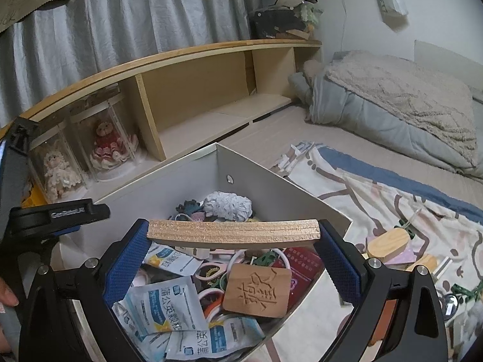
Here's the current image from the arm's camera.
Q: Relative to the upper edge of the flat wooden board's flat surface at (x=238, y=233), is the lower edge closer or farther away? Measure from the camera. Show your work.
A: Normal (right, down, forward): (0.01, -0.56, -0.83)
Result: Closer.
